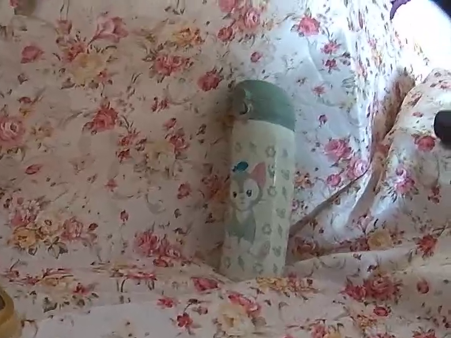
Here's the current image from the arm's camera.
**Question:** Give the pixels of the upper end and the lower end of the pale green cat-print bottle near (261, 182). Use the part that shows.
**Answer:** (262, 81) and (250, 283)

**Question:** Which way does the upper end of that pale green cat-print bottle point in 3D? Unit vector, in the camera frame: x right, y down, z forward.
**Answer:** (0.11, -0.99, 0.11)

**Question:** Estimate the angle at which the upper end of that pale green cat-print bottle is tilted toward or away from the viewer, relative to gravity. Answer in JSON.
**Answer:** {"direction": "away", "degrees": 15}

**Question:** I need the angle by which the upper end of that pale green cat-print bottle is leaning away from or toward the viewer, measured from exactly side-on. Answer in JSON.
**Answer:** {"direction": "away", "degrees": 6}

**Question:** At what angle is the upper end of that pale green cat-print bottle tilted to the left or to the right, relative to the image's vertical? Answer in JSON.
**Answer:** {"direction": "right", "degrees": 3}

